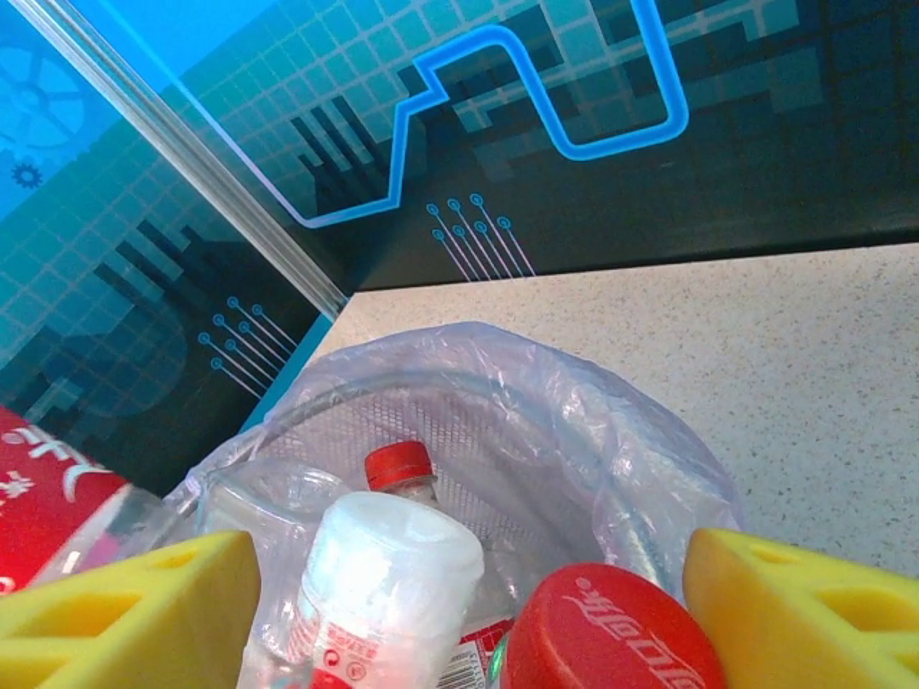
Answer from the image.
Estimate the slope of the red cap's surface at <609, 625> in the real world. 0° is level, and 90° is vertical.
44°
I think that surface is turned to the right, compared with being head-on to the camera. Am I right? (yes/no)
yes
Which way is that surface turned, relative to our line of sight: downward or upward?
up
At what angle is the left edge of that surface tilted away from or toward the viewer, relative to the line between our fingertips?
7° toward
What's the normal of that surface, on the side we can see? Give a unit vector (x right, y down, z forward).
(0.11, -0.94, -0.31)
